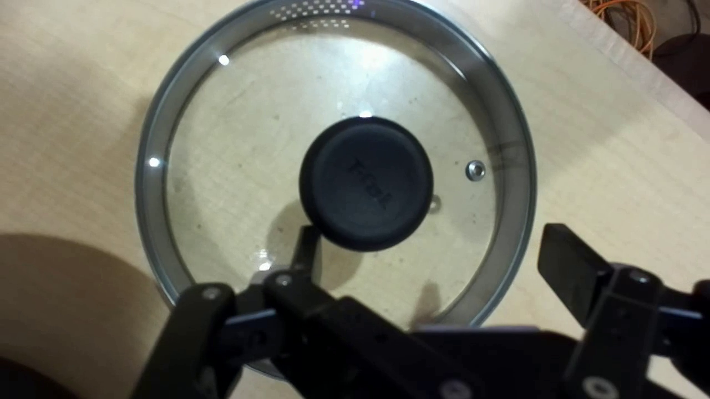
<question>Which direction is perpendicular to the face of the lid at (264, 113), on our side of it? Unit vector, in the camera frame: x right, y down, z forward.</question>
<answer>[0.14, 0.00, -0.99]</answer>
